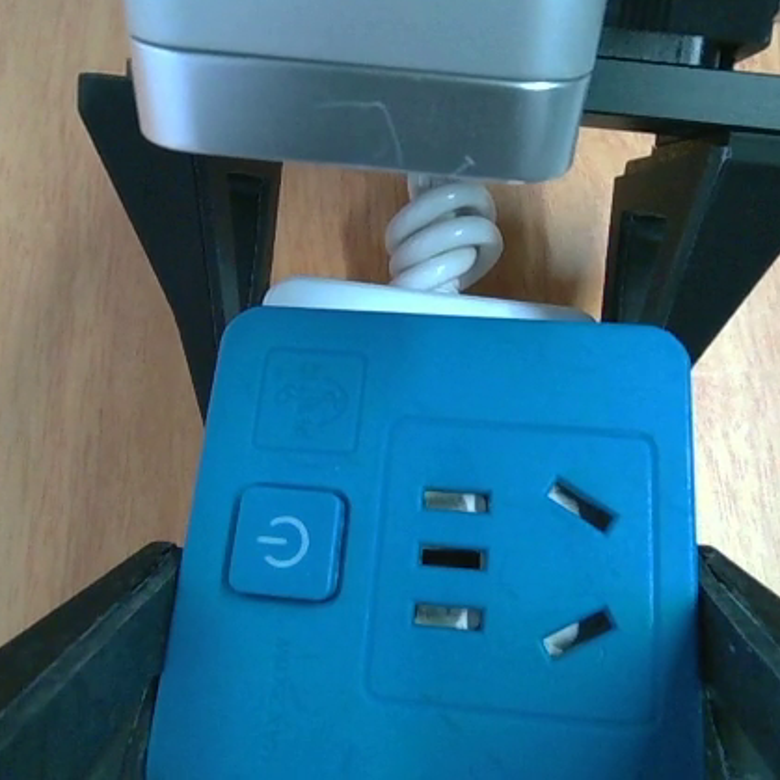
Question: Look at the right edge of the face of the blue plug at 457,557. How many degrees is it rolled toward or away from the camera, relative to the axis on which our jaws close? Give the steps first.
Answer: Normal (right, down, forward): [-0.09, -0.23, -0.97]
Line between the fingertips: [1.00, 0.01, -0.06]
Result: toward by 2 degrees

